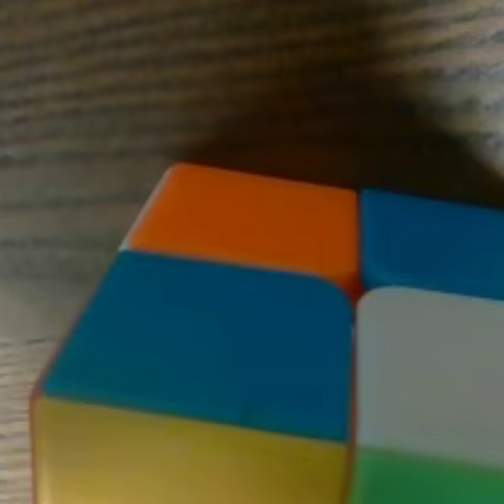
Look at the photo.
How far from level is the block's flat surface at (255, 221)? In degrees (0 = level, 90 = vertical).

87°

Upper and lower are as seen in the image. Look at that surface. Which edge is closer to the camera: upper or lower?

Lower

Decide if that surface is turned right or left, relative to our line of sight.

Right

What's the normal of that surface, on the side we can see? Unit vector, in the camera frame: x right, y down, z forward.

(0.11, -0.86, -0.50)

